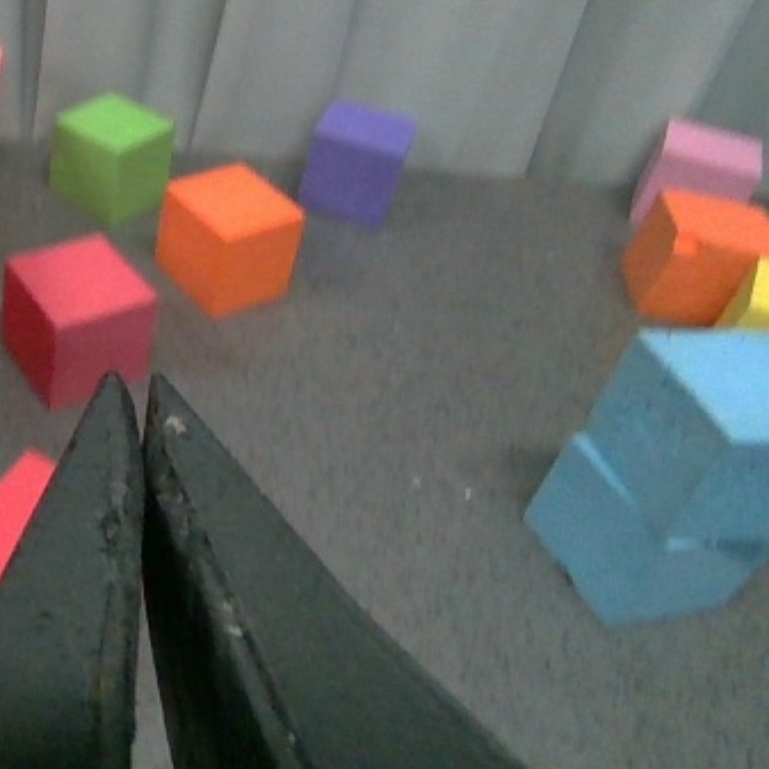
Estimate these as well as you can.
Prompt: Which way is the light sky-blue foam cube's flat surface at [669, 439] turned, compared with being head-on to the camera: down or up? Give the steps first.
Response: Normal (right, down, forward): [-0.87, 0.08, -0.49]
Result: down

